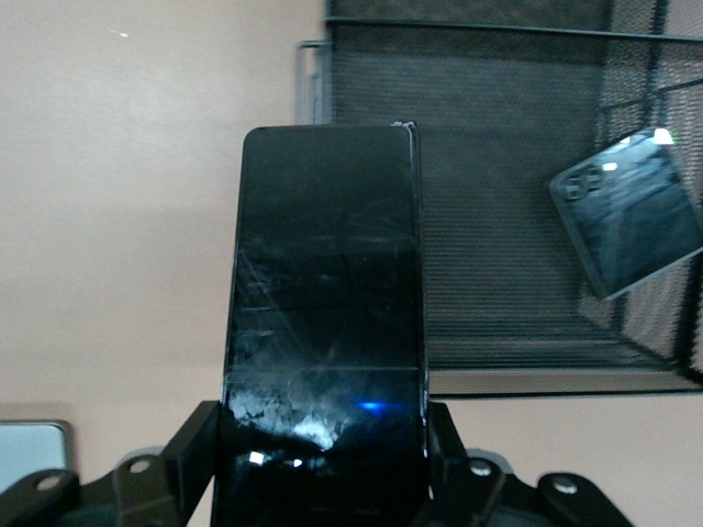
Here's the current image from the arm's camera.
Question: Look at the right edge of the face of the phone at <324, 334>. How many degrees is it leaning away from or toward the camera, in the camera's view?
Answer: Toward by 7 degrees

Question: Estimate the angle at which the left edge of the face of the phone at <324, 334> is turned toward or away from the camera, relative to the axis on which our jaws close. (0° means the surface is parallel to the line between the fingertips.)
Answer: Away by 3 degrees

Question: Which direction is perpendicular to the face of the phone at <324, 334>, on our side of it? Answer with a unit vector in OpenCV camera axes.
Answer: [-0.06, -0.29, -0.96]

